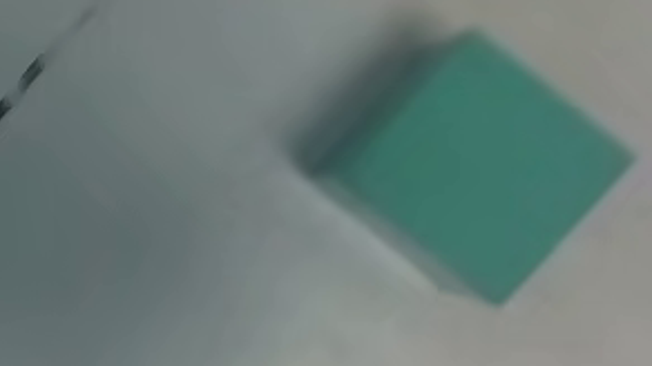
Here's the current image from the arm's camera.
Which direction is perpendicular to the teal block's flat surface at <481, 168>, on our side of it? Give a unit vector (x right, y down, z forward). x=0.17, y=0.00, z=-0.99
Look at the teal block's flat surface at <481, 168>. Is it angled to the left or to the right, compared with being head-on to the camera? to the right
